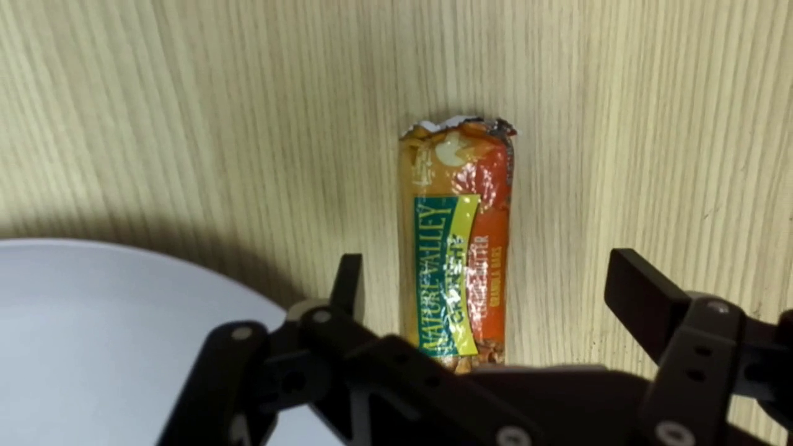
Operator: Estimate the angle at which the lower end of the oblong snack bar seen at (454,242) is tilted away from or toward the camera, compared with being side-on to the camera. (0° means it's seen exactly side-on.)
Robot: away by 18 degrees
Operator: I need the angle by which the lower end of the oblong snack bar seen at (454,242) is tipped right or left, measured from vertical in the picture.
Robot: 0 degrees
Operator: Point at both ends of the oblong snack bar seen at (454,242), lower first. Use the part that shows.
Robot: (453,372) and (455,117)
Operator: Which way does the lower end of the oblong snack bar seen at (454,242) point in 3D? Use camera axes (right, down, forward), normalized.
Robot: [0.02, 0.97, 0.24]
